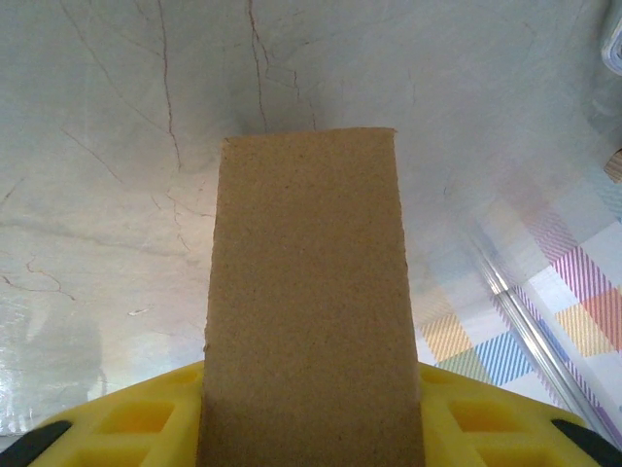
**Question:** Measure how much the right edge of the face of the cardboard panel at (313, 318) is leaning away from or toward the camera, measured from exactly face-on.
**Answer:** 2° toward.

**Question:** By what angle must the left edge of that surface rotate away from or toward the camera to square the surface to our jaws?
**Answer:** Turn it 3° toward the camera.

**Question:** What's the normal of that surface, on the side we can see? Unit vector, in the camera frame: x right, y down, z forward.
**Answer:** [-0.03, -0.29, -0.96]

